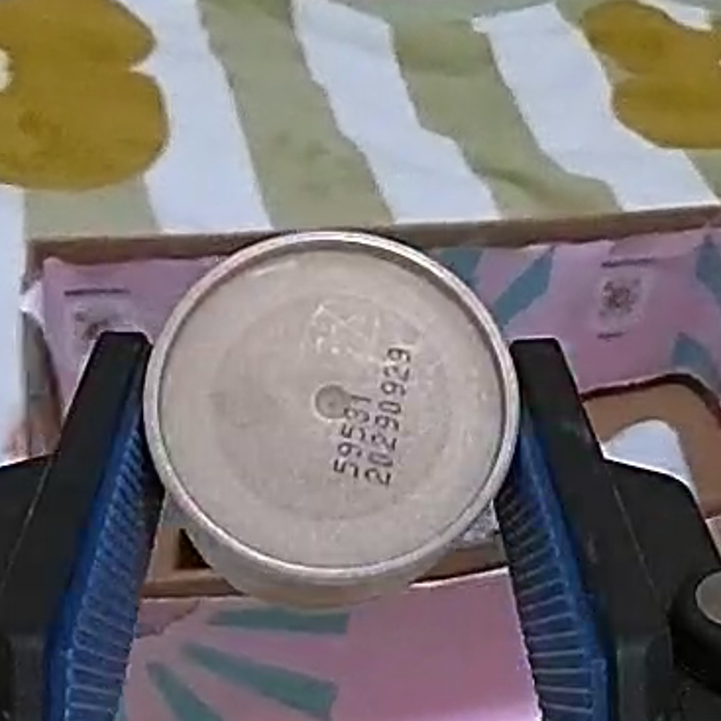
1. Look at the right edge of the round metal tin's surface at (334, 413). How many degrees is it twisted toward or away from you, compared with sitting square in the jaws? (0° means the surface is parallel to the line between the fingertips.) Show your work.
Normal (right, down, forward): x=0.05, y=-0.23, z=-0.97
Line between the fingertips: x=1.00, y=0.00, z=0.04
Result: 0°
